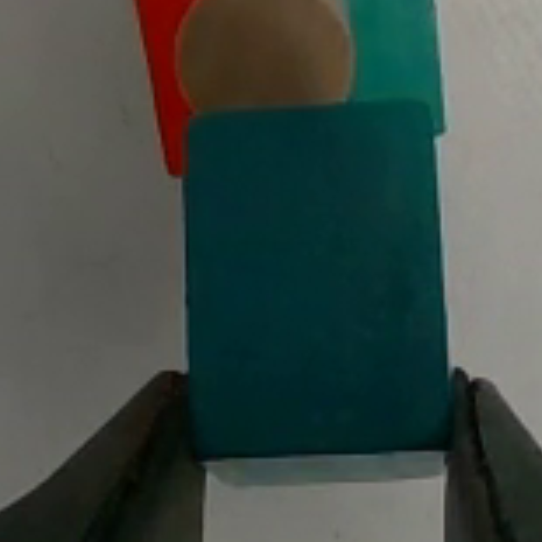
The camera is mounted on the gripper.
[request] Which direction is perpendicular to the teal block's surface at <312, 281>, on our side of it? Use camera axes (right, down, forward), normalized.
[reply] [-0.08, -0.14, -0.99]
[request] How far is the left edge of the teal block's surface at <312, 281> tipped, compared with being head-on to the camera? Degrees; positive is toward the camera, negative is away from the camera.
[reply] -3
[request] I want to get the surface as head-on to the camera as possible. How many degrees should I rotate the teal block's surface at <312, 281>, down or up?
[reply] Turn it 8 degrees down
